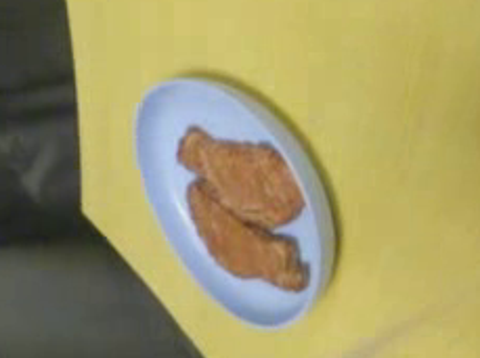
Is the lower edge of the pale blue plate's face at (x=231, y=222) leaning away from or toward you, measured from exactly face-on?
Away.
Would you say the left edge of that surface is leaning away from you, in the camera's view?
Yes.
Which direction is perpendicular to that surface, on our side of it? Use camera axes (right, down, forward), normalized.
x=-0.77, y=0.25, z=-0.58
